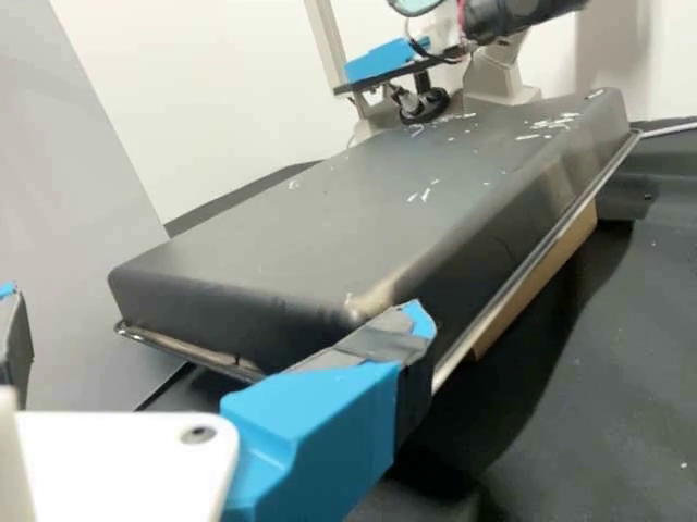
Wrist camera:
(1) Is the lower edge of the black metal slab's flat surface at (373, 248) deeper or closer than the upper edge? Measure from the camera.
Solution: Closer
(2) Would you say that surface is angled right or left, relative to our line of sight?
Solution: Left
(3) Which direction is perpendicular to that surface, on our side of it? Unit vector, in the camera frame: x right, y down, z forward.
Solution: (-0.29, -0.88, -0.38)
